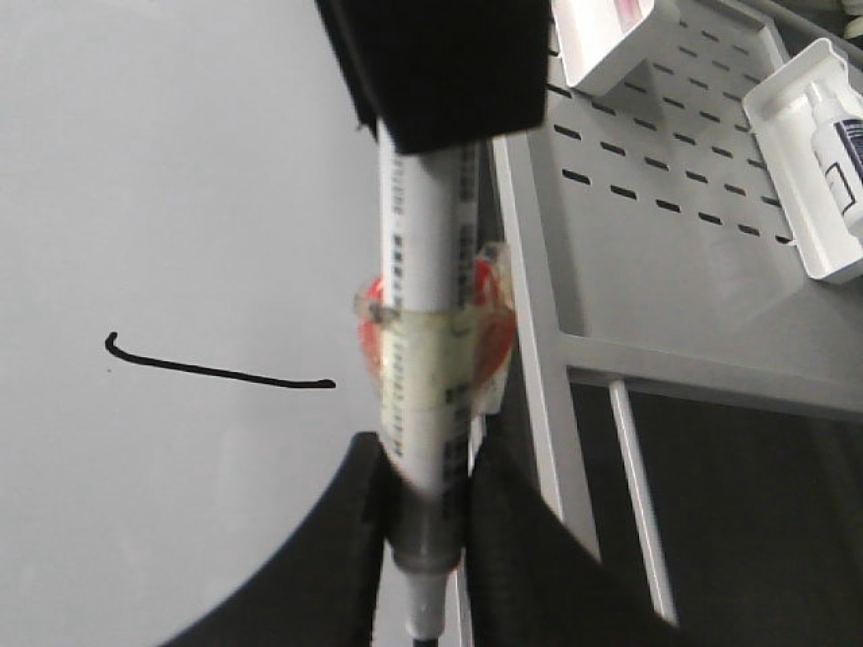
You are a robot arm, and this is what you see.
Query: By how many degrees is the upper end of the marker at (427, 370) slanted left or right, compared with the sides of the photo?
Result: 1 deg right
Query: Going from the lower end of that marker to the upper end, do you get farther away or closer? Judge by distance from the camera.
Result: closer
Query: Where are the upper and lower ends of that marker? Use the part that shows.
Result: (430, 122) and (425, 643)
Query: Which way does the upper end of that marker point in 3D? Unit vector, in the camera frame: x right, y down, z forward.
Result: x=0.01, y=-0.94, z=-0.34
